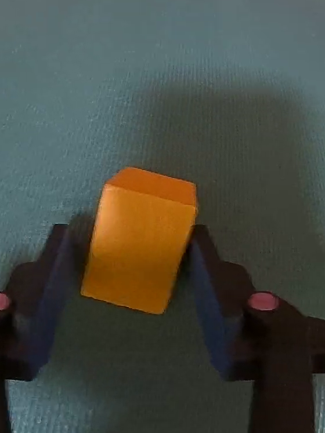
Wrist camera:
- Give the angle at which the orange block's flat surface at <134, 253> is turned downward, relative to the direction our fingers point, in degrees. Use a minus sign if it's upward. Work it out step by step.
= Normal (right, down, forward): (-0.05, 0.30, -0.95)
Fingers: (-0.09, -0.46, 0.88)
Result: -10
